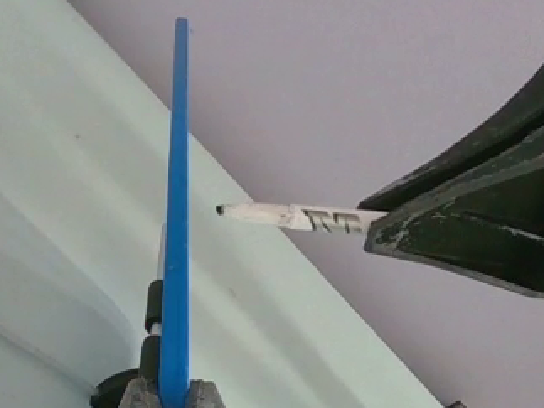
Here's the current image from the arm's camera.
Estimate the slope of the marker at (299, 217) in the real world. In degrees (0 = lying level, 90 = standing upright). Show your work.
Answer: Ends: right (385, 224); left (216, 210)
Axis, left to right (right, down, forward): (0.97, 0.09, 0.24)
Up: (0.71, -0.65, -0.27)
Result: 34°
